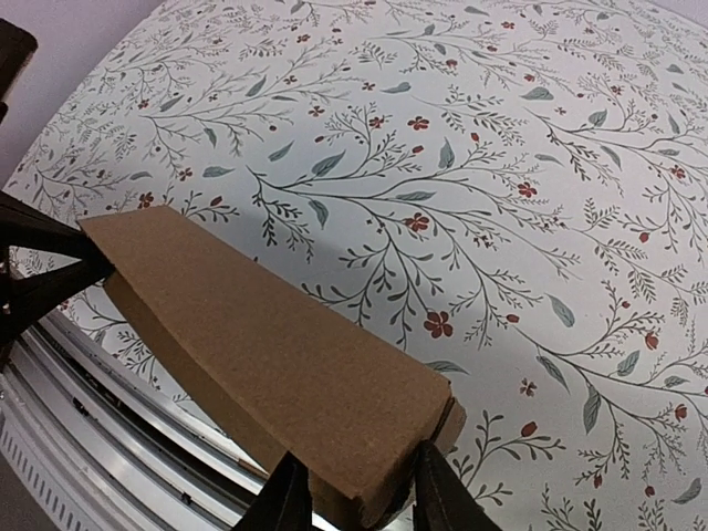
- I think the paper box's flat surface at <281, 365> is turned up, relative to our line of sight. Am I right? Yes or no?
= yes
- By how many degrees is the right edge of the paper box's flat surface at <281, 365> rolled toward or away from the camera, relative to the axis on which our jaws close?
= away by 9°
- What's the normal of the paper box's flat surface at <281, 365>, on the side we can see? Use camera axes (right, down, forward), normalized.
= (0.13, -0.87, -0.48)
